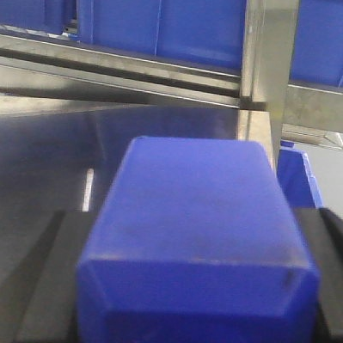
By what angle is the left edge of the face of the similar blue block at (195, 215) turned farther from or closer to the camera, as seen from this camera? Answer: Farther from the camera by 1°.
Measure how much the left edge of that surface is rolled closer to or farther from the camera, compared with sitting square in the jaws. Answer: Farther from the camera by 2°.
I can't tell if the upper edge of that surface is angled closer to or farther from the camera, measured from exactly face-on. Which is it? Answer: Farther from the camera.
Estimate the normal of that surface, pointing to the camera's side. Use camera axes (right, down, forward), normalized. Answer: (-0.03, -0.89, -0.45)
